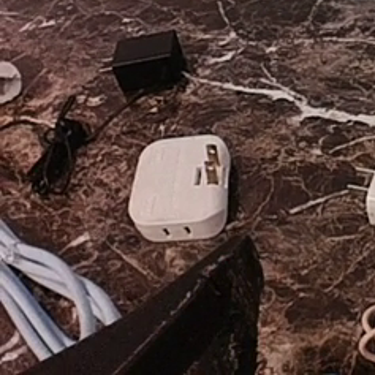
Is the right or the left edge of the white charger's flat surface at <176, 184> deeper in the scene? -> The left edge.
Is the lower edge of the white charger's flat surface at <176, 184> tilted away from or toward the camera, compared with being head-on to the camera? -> Toward the camera.
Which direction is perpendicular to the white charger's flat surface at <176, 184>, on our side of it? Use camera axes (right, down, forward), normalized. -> x=-0.33, y=-0.63, z=-0.70
